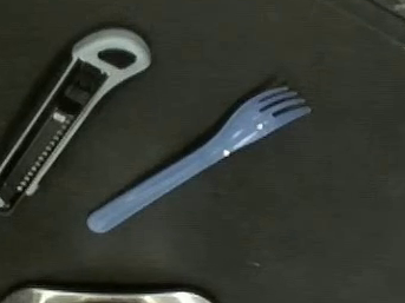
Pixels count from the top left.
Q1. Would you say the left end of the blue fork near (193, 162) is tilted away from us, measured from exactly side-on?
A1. yes

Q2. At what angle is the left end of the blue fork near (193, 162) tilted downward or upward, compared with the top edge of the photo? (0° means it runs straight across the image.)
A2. downward by 33 deg

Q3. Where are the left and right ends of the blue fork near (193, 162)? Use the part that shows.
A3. (90, 230) and (299, 93)

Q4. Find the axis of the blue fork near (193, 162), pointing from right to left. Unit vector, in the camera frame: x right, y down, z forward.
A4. (-0.78, 0.52, 0.35)

